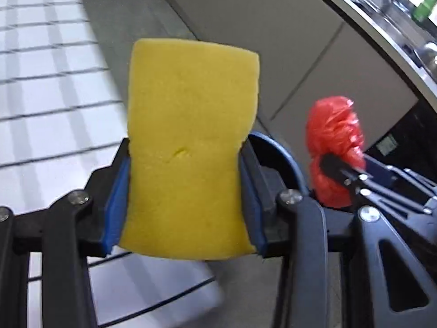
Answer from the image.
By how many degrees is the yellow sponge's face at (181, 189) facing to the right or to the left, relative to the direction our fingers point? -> 2° left.
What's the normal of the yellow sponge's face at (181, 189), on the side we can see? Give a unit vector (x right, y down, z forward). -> x=0.11, y=-0.04, z=-0.99
